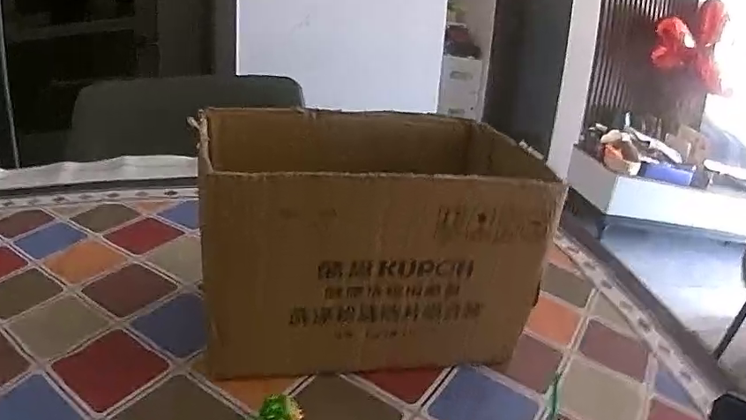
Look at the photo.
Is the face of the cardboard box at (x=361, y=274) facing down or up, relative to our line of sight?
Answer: Down.
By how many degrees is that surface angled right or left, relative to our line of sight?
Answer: Right by 16 deg.
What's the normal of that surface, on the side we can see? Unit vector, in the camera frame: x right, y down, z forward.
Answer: (0.25, 0.44, -0.86)
